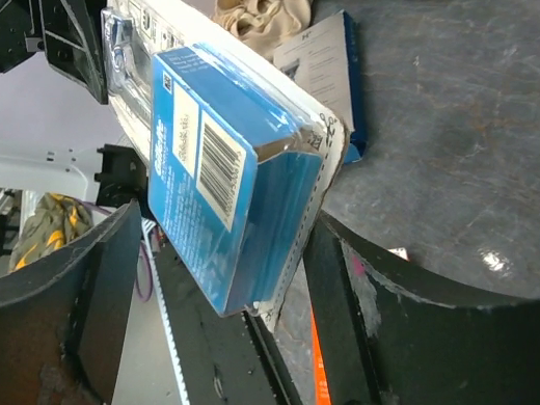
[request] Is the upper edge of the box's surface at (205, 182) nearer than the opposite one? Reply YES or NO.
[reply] YES
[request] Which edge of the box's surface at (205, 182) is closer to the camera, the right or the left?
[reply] right
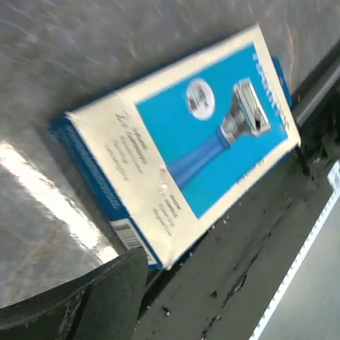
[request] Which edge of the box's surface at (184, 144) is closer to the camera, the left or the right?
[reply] left
